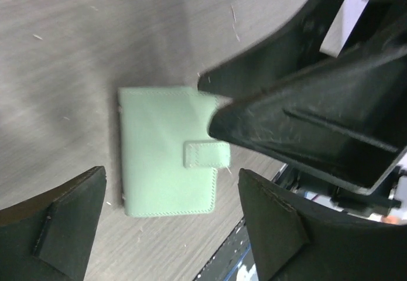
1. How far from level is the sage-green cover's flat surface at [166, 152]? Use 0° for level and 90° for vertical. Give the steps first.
Normal (right, down, forward): [0.22, 0.20, -0.96]
Up: [0.75, 0.17, -0.63]
Result: 37°
